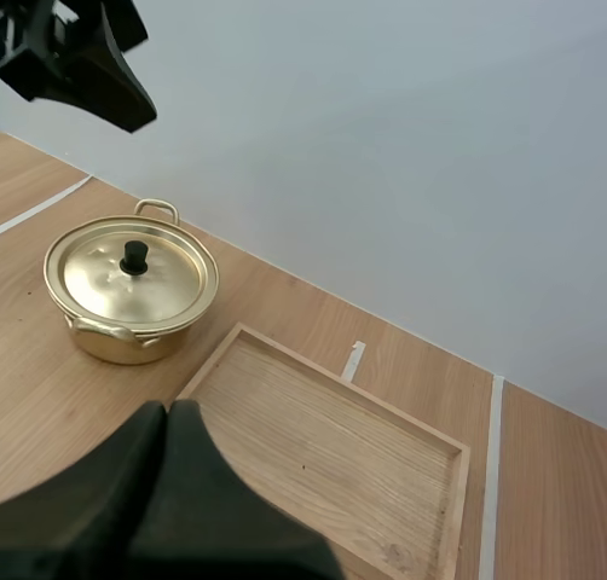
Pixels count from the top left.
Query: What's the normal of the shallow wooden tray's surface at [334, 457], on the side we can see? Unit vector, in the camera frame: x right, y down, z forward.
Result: [0.31, -0.72, -0.62]
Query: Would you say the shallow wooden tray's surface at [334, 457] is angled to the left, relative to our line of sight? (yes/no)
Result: no
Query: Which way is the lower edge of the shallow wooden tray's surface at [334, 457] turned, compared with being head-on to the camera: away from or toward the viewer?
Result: toward
